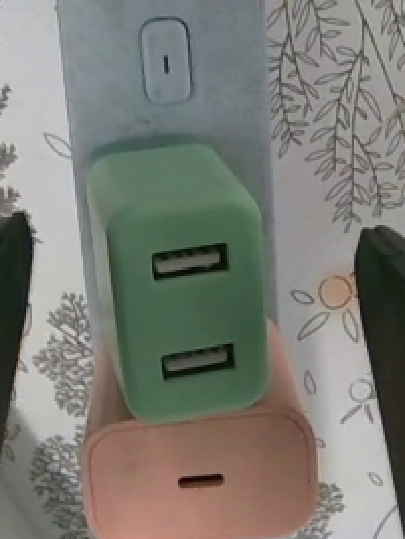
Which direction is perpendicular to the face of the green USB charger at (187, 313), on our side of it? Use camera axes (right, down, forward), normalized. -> [0.14, 0.36, -0.92]
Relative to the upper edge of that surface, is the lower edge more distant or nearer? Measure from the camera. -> More distant
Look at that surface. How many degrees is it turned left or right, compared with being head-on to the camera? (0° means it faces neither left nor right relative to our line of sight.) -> Right by 8 deg
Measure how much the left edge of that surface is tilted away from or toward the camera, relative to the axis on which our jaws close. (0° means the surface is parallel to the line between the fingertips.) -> Toward the camera by 8 deg
